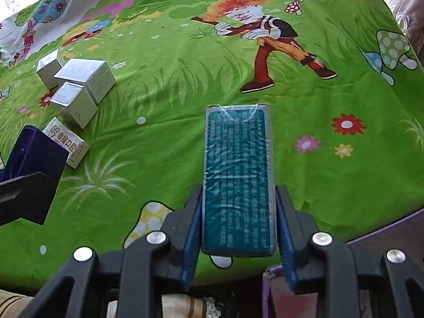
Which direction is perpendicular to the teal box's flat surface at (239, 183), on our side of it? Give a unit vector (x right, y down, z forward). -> (-0.19, -0.37, -0.91)
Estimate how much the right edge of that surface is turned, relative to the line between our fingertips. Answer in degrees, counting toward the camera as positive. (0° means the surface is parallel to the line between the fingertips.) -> 6
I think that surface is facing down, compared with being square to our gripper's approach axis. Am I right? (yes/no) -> No
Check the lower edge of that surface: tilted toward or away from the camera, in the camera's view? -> Toward
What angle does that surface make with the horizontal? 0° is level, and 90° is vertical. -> 8°
